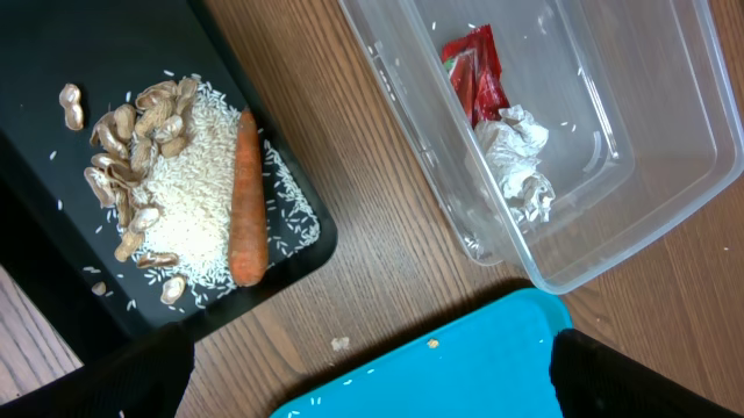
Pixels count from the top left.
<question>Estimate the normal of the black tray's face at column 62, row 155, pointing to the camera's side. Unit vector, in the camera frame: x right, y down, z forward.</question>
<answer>x=0.16, y=0.11, z=-0.98</answer>
